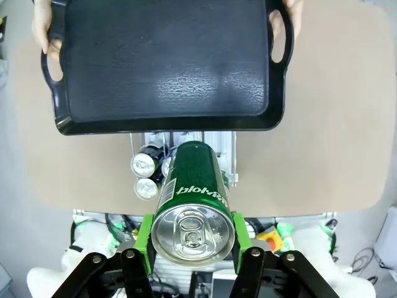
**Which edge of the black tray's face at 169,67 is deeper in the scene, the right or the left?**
Left

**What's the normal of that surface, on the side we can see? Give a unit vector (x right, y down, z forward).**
[-0.10, 0.32, -0.94]

